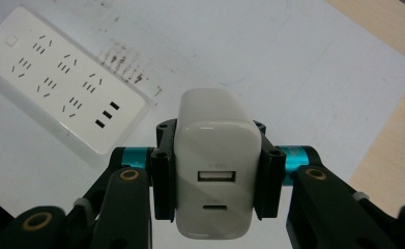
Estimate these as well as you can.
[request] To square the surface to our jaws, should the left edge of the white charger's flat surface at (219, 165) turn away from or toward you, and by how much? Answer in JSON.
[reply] {"turn": "toward", "degrees": 1}
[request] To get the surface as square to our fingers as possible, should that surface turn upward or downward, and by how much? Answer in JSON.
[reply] {"turn": "none", "degrees": 0}
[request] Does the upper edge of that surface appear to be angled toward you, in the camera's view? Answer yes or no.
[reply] Yes
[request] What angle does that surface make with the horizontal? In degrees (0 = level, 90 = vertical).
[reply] 26°
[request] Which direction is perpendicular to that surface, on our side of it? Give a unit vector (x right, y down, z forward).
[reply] [0.07, 0.31, -0.95]
